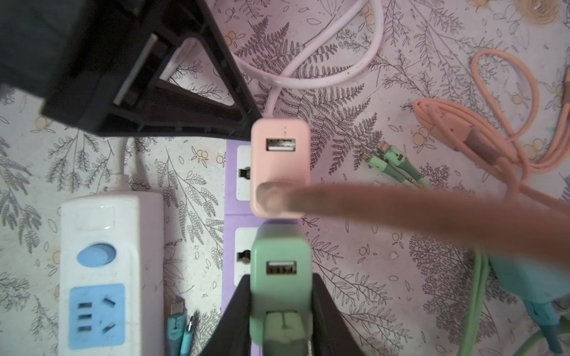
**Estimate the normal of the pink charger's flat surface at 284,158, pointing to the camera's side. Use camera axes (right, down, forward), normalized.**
(0.06, -0.10, -0.99)

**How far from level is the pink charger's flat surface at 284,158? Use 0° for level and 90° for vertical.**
2 degrees.

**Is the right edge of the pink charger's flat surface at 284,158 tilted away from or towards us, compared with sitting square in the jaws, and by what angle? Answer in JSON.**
{"direction": "away", "degrees": 2}

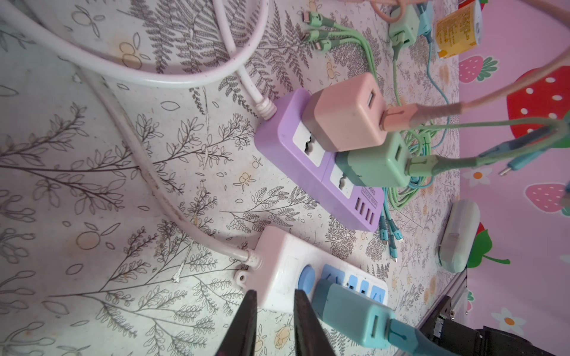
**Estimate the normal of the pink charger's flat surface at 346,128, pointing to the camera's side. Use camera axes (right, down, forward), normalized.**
(-0.40, 0.84, -0.36)

